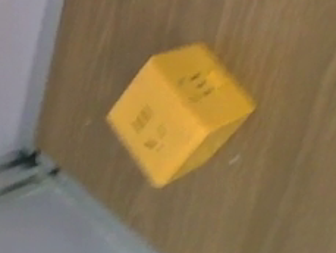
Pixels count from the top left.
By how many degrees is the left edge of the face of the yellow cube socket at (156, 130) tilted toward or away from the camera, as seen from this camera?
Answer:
38° away
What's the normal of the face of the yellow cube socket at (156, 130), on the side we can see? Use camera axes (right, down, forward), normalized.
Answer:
(-0.58, 0.25, -0.77)
